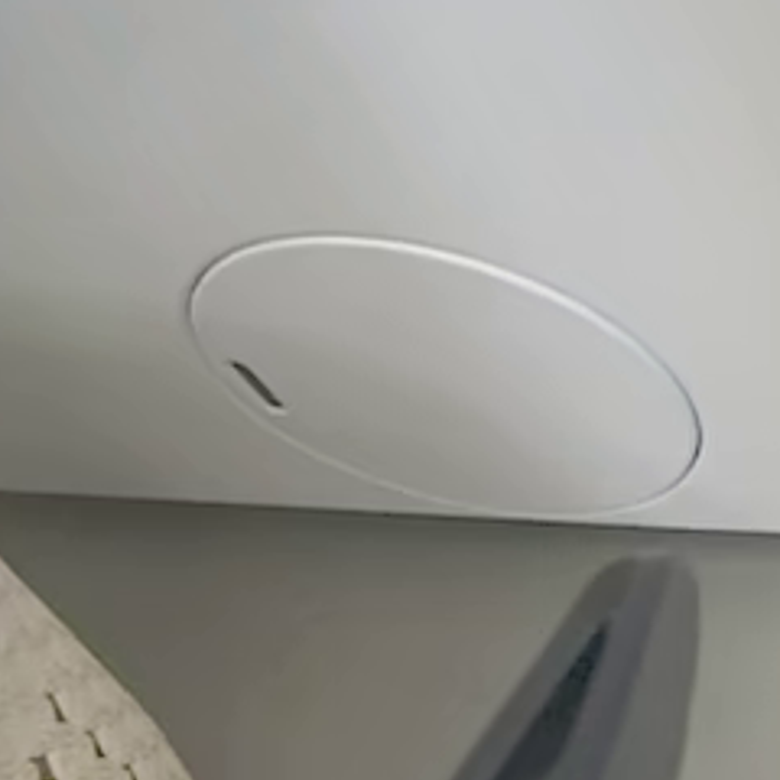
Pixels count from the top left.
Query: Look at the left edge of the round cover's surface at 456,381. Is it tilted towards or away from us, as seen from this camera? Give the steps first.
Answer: Normal (right, down, forward): x=-0.31, y=0.84, z=-0.45
Result: away from us
